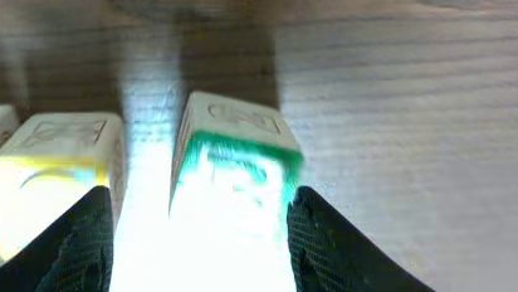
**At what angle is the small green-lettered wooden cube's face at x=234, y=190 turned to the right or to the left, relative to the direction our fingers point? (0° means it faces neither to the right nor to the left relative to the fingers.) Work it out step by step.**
Normal (right, down, forward): x=0.14, y=0.38, z=-0.91
Fingers: x=-0.12, y=-0.60, z=0.79
Result: 0 degrees

